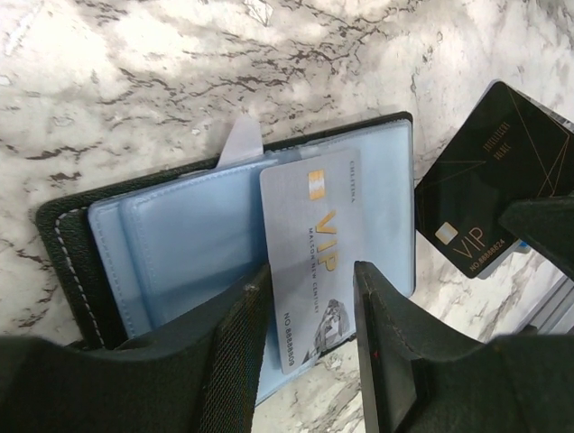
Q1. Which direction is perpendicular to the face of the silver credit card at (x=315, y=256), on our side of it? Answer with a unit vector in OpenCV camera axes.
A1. x=0.62, y=0.18, z=-0.77

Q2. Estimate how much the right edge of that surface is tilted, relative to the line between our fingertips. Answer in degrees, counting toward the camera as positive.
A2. -44

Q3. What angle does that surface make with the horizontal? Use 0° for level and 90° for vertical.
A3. 1°.

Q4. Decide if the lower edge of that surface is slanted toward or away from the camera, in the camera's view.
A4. Away.

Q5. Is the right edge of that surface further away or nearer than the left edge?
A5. Further away.

